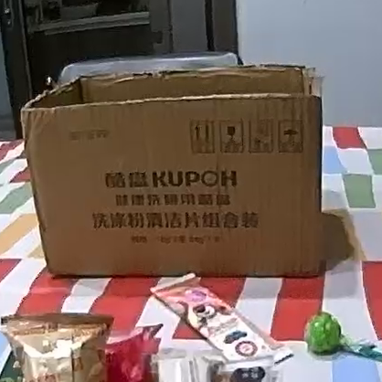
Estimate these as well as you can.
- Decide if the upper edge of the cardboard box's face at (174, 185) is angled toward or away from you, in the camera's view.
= toward
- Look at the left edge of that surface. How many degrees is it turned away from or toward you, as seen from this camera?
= away by 12 degrees
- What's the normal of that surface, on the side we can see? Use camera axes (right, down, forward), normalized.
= x=-0.16, y=0.38, z=-0.91
